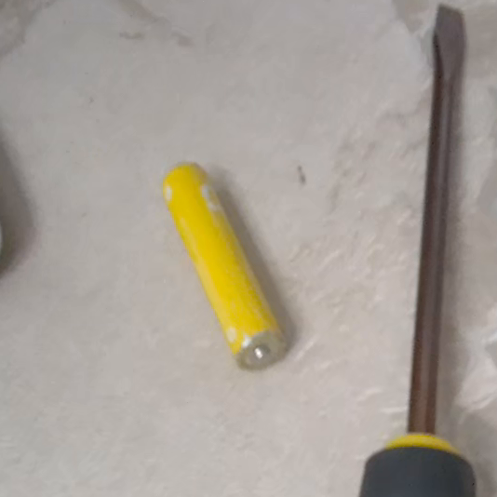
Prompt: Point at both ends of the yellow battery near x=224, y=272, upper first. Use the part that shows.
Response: x=176, y=166 and x=266, y=366

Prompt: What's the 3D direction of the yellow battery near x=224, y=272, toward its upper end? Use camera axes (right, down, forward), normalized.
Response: [-0.35, -0.68, 0.65]

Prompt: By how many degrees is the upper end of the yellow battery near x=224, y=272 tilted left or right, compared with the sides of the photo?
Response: left by 24 degrees

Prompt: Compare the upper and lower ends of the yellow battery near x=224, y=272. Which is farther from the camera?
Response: the upper end

